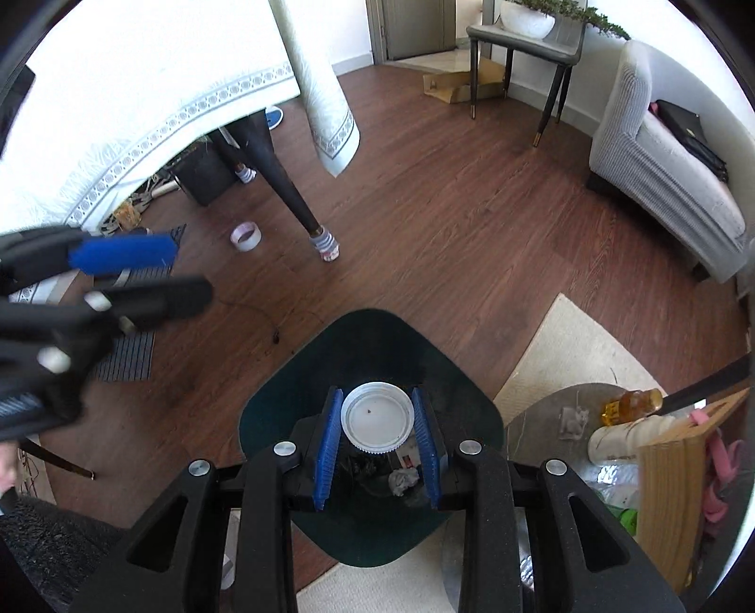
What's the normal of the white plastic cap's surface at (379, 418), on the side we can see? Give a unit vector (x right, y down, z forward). (-0.08, -0.68, -0.73)
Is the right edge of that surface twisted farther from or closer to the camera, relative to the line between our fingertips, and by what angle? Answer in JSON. {"direction": "closer", "degrees": 5}
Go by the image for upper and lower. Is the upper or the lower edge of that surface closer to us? The lower edge
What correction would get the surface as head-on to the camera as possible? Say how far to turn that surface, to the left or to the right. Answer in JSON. {"turn": "right", "degrees": 5}
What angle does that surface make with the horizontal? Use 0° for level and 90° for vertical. 15°
